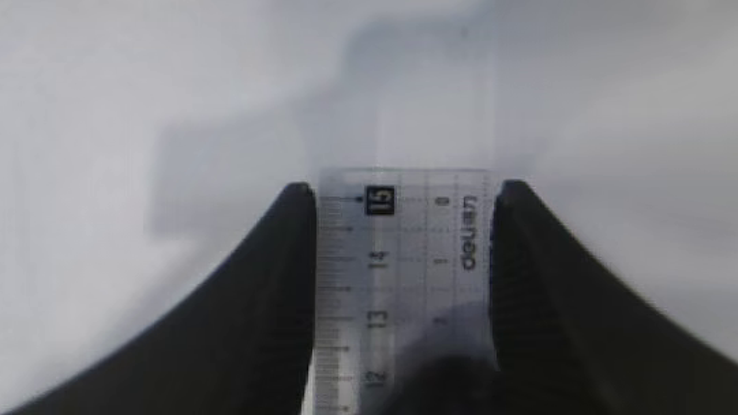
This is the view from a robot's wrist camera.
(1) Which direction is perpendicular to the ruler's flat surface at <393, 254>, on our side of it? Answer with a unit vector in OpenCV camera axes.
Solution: x=0.03, y=0.12, z=-0.99
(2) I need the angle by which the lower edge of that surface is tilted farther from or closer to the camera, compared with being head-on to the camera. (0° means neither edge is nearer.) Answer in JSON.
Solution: {"direction": "farther", "degrees": 10}
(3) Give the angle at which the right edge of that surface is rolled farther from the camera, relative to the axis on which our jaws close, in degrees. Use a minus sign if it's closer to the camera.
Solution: 3
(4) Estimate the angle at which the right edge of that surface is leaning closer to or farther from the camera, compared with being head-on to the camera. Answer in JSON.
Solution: {"direction": "farther", "degrees": 4}
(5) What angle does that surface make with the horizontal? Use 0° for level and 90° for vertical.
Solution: 7 degrees
